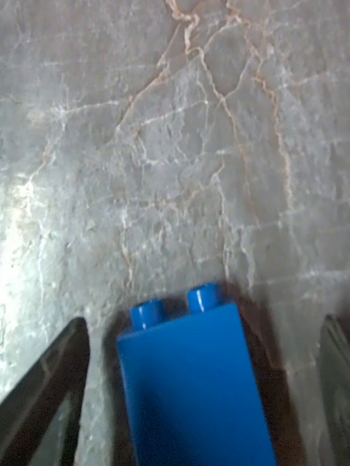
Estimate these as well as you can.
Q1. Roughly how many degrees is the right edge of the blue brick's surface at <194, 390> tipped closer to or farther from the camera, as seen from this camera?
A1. closer by 3°

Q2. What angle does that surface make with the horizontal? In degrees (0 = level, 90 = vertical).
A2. 1°

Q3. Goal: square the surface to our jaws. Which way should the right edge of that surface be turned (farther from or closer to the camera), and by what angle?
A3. turn it farther from the camera by 3°

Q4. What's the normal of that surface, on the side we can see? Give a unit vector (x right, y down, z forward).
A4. x=-0.09, y=-0.02, z=-1.00

